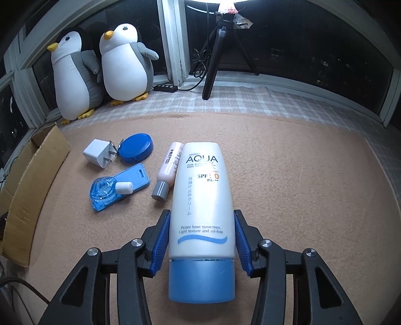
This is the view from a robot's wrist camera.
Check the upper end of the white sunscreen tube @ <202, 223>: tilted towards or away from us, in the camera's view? Away.
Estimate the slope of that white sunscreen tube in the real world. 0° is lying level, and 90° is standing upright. 2°.
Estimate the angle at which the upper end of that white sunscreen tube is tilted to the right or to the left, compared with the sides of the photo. 1° right.
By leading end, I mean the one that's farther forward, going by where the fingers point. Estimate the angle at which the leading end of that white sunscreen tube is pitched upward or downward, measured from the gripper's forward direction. 40° up.
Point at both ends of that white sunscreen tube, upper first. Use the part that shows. <203, 141> and <200, 303>
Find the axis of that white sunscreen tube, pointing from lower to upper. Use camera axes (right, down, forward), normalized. [0.02, -0.77, 0.63]
